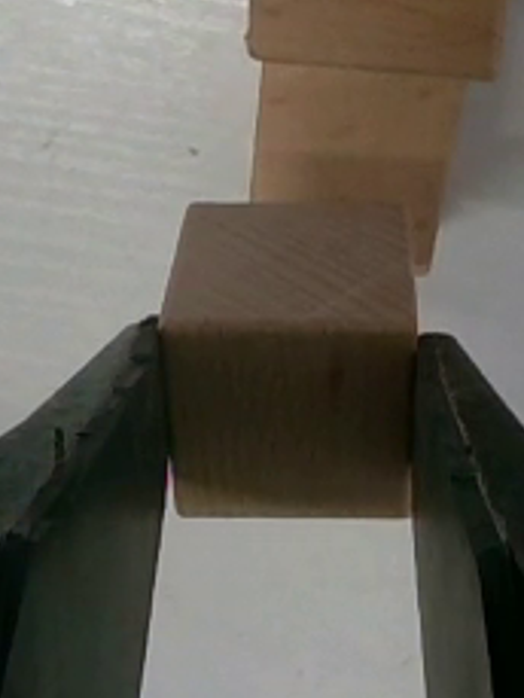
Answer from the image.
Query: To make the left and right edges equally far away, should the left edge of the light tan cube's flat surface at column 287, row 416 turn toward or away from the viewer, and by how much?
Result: turn it toward the viewer by 3 deg
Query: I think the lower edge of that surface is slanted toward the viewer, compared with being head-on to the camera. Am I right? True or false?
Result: false
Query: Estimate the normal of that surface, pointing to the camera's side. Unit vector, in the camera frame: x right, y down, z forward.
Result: (-0.06, 0.51, -0.86)
